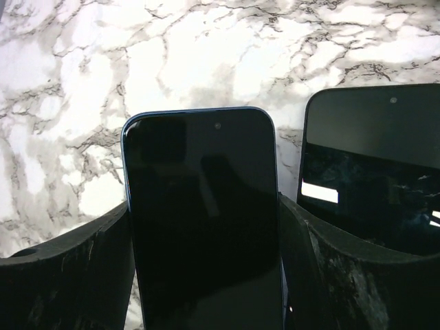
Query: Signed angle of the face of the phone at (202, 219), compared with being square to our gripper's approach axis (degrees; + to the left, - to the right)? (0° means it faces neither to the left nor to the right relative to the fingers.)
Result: -12
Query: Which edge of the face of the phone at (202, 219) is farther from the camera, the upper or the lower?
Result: The lower edge
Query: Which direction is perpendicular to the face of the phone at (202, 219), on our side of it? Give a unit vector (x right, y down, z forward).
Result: x=0.14, y=0.08, z=-0.99
